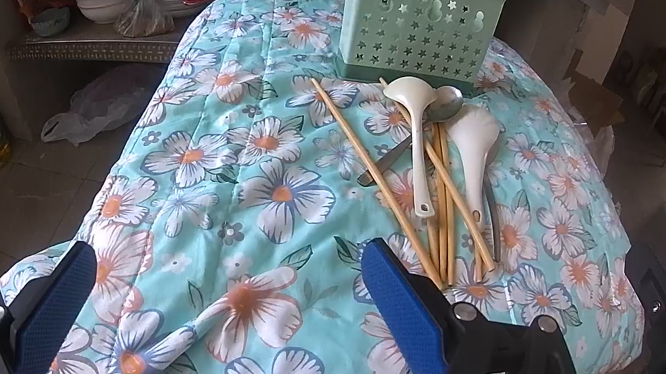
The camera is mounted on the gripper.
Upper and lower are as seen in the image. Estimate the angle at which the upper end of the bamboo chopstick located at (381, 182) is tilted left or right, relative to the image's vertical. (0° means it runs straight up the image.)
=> 31 degrees left.
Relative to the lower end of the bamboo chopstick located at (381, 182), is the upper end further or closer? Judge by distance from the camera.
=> Further.
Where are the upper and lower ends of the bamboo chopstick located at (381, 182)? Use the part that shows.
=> (311, 79) and (440, 290)
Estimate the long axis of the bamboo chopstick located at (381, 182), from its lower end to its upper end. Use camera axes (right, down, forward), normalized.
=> x=-0.41, y=-0.77, z=0.49
